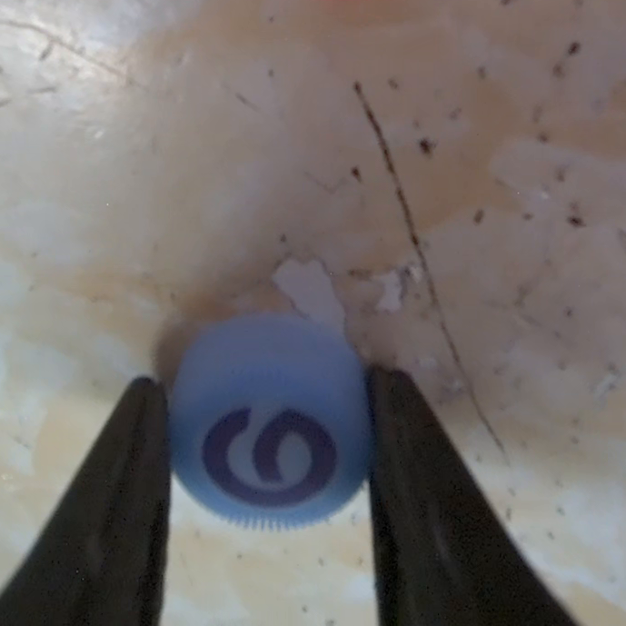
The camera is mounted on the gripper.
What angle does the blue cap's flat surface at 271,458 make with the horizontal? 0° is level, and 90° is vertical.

3°

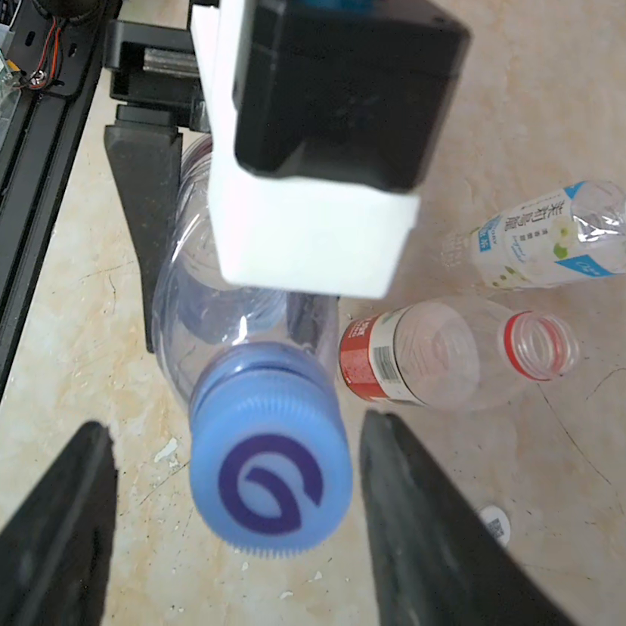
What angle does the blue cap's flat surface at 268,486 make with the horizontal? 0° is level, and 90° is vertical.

31°

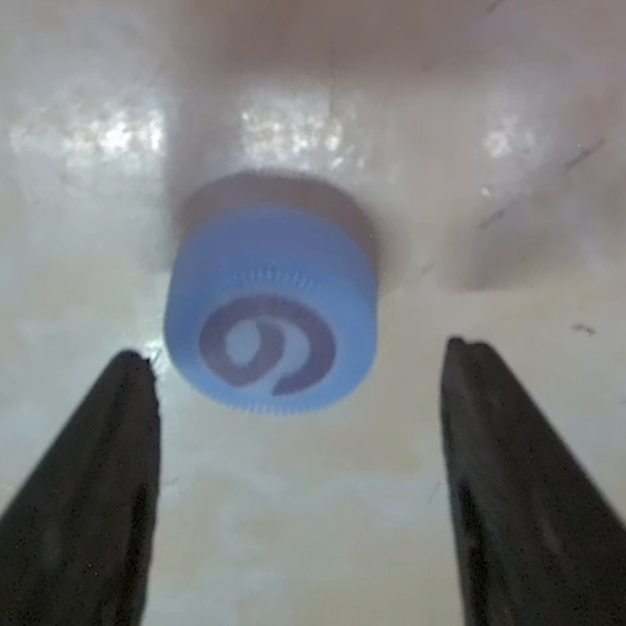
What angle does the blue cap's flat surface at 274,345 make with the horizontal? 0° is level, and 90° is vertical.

1°

